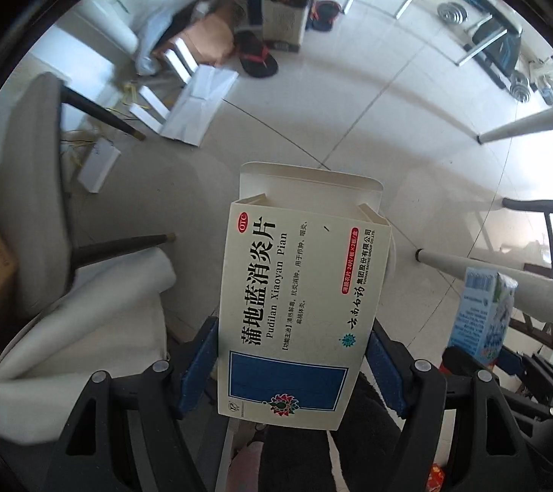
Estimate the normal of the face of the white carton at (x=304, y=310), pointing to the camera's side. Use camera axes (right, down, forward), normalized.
[-0.10, 0.02, -0.99]

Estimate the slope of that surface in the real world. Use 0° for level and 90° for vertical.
8 deg

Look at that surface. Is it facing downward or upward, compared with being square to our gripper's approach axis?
up

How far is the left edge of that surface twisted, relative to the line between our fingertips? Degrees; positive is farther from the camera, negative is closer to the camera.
3

